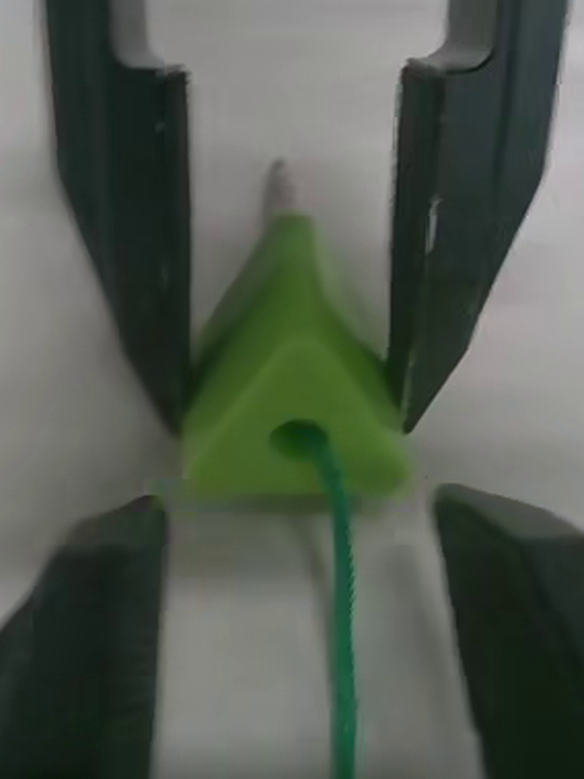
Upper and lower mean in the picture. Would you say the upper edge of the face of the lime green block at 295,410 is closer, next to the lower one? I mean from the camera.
yes
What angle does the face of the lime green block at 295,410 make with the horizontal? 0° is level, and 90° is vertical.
71°
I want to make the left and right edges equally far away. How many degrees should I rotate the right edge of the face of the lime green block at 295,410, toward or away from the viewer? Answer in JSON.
{"turn": "toward", "degrees": 5}
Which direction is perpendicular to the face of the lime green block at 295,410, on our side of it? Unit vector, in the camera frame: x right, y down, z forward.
[0.06, 0.58, -0.81]
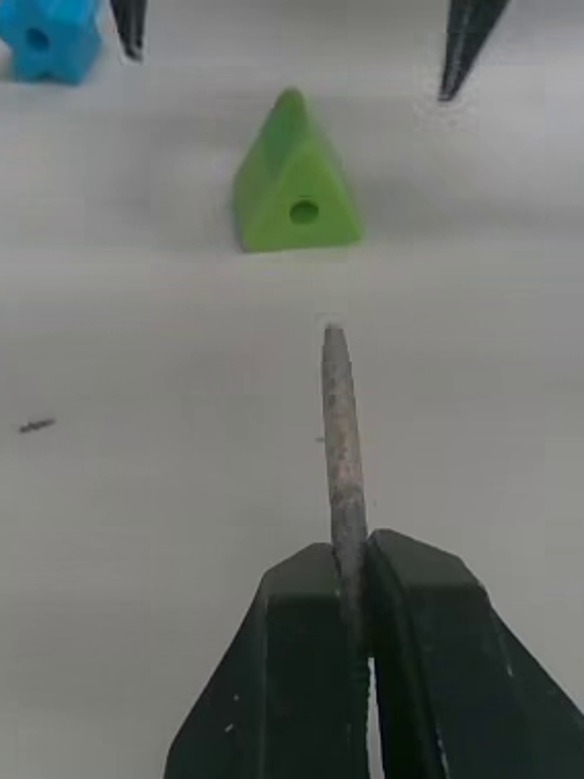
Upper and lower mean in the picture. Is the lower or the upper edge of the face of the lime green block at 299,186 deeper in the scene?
the lower edge
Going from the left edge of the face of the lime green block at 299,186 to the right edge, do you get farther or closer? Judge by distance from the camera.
farther
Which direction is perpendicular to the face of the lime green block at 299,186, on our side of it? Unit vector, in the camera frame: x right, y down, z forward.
[0.15, 0.63, -0.76]
